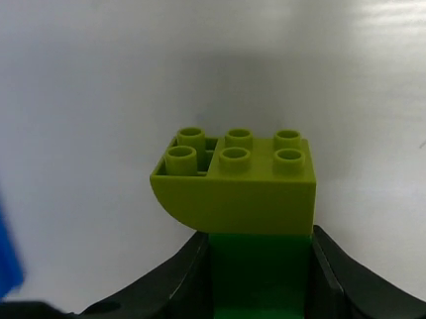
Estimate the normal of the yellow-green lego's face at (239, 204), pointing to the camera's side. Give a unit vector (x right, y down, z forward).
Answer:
(-0.15, 0.54, -0.83)
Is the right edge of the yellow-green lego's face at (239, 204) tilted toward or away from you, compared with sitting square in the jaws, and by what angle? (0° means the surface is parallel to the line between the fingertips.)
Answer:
Toward me by 2 deg
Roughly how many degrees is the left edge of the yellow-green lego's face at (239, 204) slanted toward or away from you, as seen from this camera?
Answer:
Away from me by 7 deg
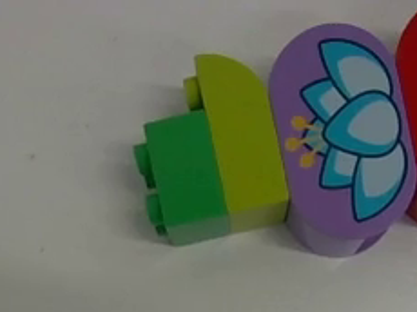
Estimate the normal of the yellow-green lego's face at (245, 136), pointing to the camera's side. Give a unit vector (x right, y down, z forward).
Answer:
(-0.06, -0.31, -0.95)
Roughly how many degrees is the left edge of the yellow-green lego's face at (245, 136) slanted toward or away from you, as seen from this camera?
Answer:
Away from me by 1 deg
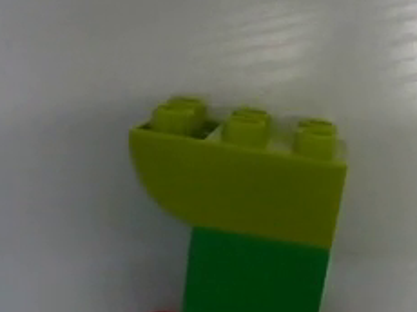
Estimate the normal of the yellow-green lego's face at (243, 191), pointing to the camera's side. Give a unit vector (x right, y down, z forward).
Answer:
(-0.16, 0.20, -0.97)
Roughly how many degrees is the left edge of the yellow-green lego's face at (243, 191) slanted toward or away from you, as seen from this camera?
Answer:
Away from me by 7 deg
